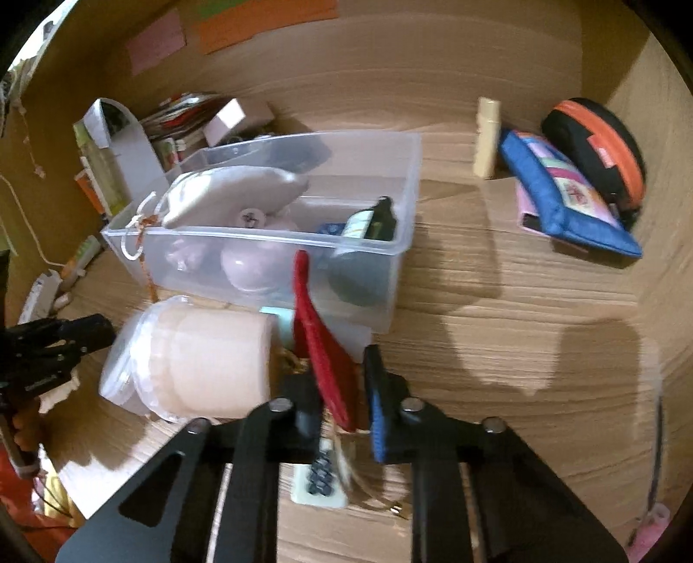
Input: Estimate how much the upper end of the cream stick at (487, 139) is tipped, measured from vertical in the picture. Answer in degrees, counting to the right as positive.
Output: 6
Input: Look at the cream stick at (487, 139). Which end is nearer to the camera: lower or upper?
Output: The upper end
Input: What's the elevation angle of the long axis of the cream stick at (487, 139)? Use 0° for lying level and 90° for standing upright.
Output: 88°
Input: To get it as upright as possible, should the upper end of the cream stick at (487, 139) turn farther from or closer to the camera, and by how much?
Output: Turn it farther from the camera by 2°
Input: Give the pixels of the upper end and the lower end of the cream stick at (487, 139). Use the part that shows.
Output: (490, 98) and (482, 179)
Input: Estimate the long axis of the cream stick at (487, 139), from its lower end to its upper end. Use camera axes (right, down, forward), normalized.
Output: x=-0.13, y=-0.65, z=-0.74
